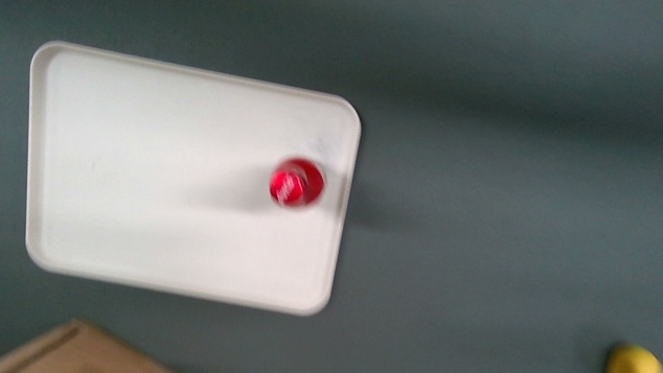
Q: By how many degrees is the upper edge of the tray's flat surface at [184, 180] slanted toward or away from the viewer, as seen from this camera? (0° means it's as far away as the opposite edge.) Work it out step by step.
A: Normal (right, down, forward): x=0.00, y=0.05, z=-1.00
Result: Toward by 3 degrees.
